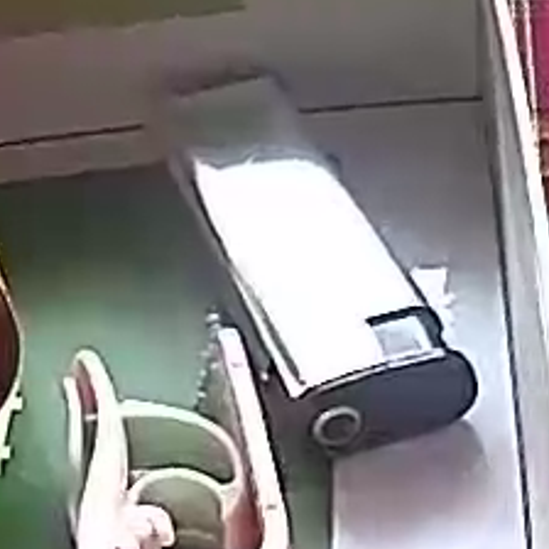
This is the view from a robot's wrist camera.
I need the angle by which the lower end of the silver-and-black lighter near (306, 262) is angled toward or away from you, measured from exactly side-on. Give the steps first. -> Ends: lower (412, 445); upper (198, 80)
Axis, upper to lower (right, down, forward): x=0.30, y=0.56, z=-0.77
Result: 52 deg toward
